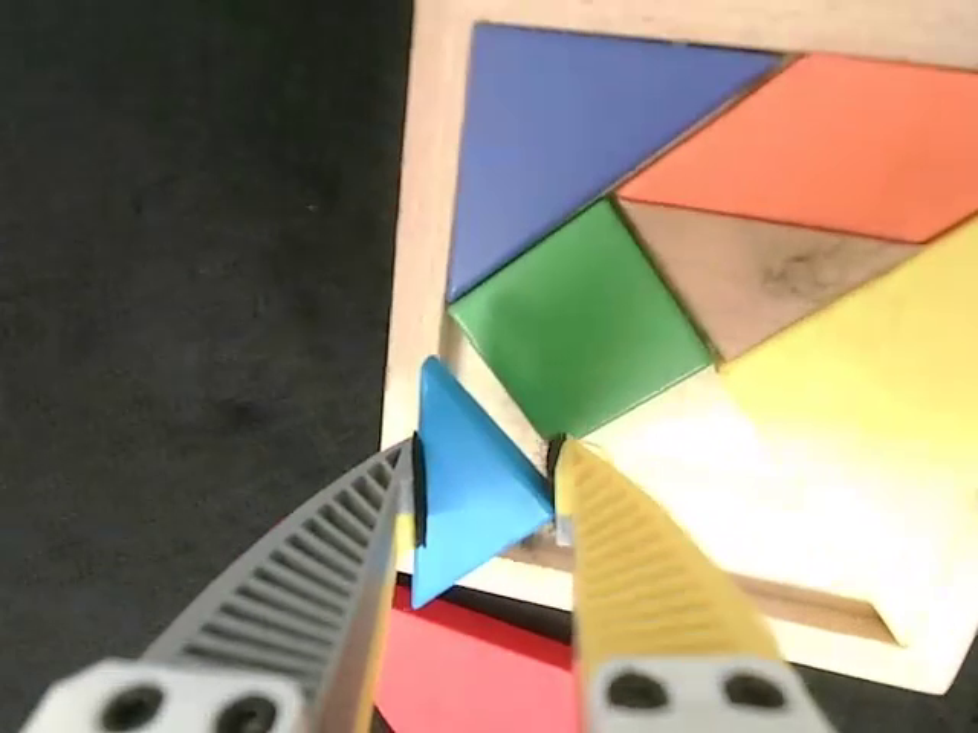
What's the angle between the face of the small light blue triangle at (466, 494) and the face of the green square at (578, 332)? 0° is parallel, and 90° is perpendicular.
10 deg
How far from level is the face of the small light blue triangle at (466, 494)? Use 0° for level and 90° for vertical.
12 deg
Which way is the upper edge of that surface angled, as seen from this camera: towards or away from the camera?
Towards
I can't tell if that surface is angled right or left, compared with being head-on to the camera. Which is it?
Left
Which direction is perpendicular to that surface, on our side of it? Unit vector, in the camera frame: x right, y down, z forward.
x=-0.30, y=0.20, z=-0.94
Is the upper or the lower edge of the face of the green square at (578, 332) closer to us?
Upper
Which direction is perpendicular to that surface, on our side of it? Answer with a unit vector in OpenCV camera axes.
x=-0.19, y=0.34, z=-0.92
